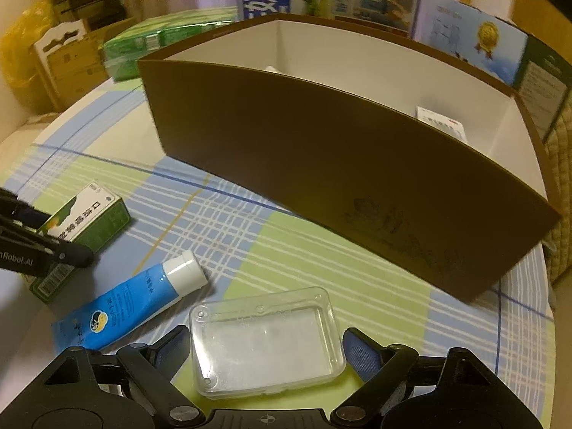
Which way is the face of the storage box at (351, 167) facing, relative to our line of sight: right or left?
Left.
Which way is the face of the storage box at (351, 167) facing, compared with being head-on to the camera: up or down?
Down.
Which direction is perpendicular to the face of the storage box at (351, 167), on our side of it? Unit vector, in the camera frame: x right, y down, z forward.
x=-0.53, y=0.64, z=-0.55
